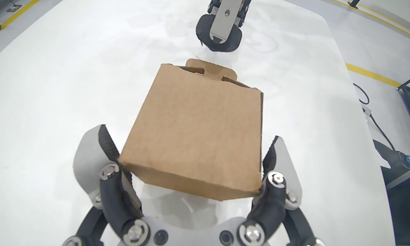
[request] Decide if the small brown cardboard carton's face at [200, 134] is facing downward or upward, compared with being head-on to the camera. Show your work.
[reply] Normal (right, down, forward): (0.19, -0.52, -0.83)
Result: up
